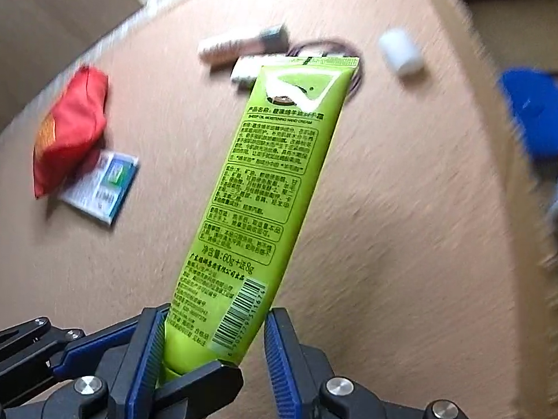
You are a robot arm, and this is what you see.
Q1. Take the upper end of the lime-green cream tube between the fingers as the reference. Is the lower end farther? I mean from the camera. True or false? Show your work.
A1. Ends: lower (182, 384); upper (317, 42)
Axis, upper to lower (right, down, forward): x=-0.36, y=0.92, z=-0.14
Result: False.

